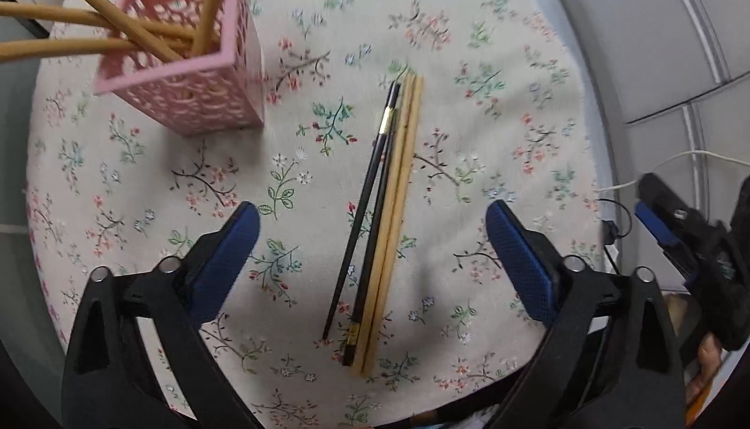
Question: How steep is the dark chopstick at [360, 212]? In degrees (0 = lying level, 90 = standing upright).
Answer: 2 deg.

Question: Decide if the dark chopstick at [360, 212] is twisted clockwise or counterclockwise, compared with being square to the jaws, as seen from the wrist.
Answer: Clockwise.

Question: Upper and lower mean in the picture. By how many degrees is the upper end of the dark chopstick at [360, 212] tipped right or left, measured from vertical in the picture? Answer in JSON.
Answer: {"direction": "right", "degrees": 16}

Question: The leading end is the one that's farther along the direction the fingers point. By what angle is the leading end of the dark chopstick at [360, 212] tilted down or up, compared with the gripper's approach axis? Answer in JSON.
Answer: {"direction": "up", "degrees": 59}

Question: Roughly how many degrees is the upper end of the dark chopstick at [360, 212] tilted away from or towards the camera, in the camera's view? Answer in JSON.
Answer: {"direction": "towards", "degrees": 3}

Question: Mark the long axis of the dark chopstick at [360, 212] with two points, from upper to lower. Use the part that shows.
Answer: [397, 82] and [323, 339]

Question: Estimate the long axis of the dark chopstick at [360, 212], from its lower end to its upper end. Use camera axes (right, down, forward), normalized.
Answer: [0.27, -0.96, -0.03]

